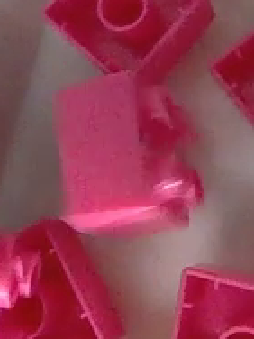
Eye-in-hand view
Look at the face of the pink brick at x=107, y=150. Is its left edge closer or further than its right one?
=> further
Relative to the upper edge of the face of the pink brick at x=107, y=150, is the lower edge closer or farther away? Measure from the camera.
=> closer
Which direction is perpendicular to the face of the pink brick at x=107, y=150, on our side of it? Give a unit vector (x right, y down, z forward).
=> [-0.25, -0.21, -0.94]
